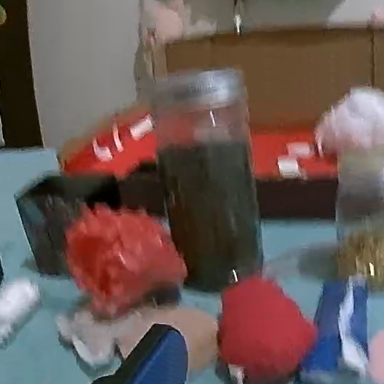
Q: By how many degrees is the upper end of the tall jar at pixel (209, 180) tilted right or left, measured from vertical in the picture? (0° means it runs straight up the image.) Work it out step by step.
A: Ends: upper (194, 70); lower (231, 288)
Result: Left by 10°
